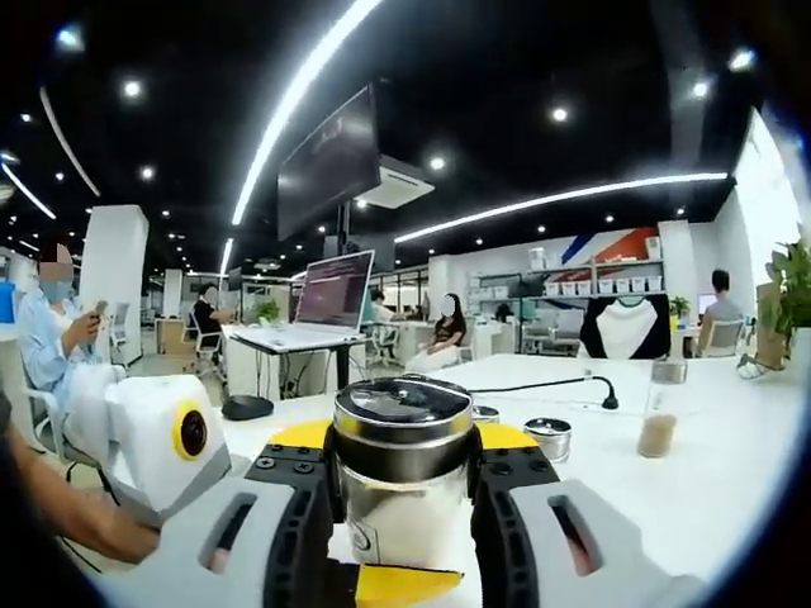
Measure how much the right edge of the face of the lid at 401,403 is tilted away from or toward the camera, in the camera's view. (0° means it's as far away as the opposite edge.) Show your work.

Normal (right, down, forward): [0.04, -0.99, -0.11]
Result: 4° away.

